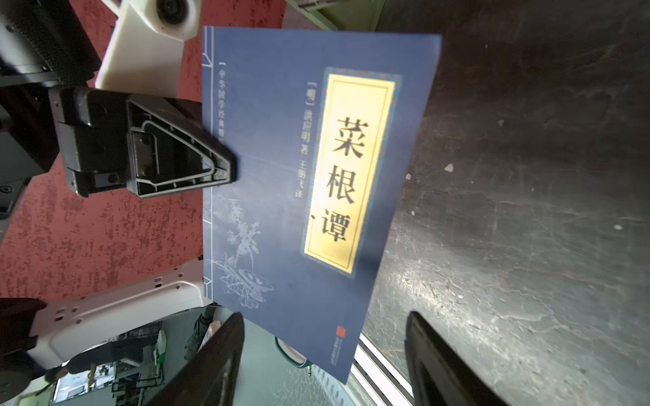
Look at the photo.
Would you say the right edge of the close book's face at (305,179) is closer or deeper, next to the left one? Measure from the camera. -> Closer
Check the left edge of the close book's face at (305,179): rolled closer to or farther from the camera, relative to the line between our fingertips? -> Farther
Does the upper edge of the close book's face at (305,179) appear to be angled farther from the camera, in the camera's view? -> No
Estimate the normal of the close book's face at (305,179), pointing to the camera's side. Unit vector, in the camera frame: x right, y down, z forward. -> [-0.42, 0.27, -0.87]
